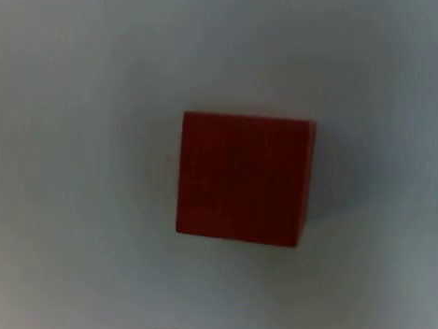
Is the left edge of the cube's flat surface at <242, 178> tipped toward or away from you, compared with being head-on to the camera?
away

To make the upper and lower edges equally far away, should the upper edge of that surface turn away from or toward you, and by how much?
turn it toward me by 2°

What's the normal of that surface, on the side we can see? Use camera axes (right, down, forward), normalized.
[-0.23, -0.05, -0.97]

